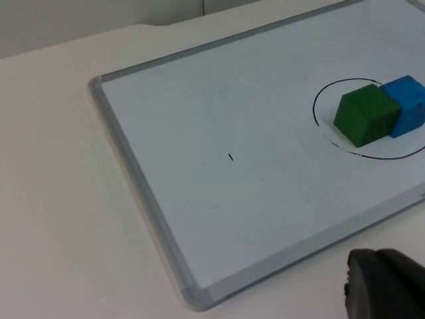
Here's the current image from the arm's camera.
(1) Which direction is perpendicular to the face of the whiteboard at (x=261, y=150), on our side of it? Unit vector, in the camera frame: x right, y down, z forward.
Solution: x=-0.04, y=-0.66, z=-0.75
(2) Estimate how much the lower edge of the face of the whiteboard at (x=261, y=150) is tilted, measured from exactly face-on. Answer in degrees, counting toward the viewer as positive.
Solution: 43
